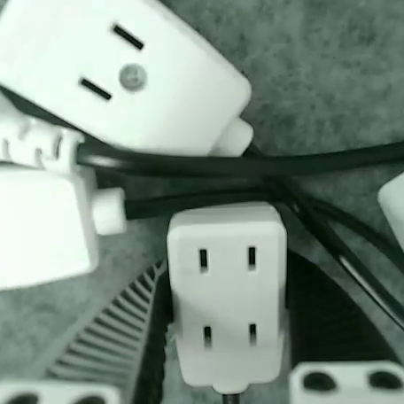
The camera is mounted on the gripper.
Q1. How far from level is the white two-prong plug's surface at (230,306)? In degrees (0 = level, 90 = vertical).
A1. 5°

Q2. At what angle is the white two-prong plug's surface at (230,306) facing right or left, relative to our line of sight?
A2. 0°

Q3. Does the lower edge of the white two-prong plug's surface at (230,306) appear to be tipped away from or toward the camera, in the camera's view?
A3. away

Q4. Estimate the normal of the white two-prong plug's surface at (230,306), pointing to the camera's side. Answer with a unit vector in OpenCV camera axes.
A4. [-0.06, 0.35, -0.94]

